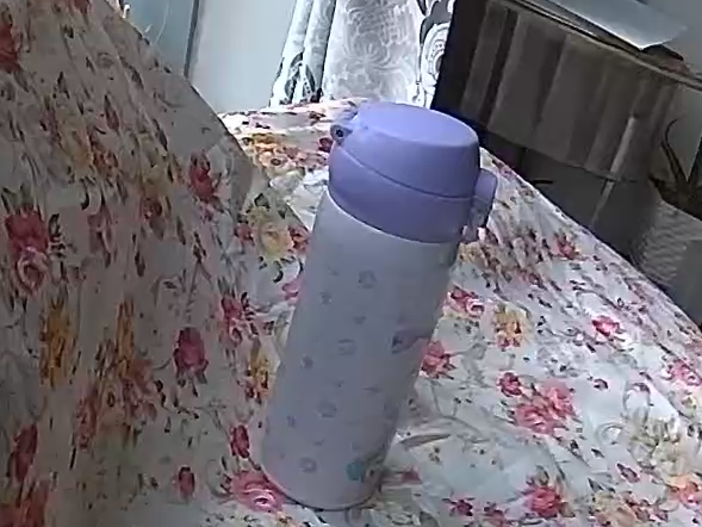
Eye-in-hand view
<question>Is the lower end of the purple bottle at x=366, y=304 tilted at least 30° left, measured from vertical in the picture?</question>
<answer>No.</answer>
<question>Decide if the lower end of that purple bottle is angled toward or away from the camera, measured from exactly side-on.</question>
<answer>Away from the camera.</answer>
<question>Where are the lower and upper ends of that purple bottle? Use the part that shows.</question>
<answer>x=299, y=502 and x=421, y=106</answer>
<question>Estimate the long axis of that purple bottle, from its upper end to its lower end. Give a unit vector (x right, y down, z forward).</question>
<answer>[-0.27, 0.87, 0.42]</answer>
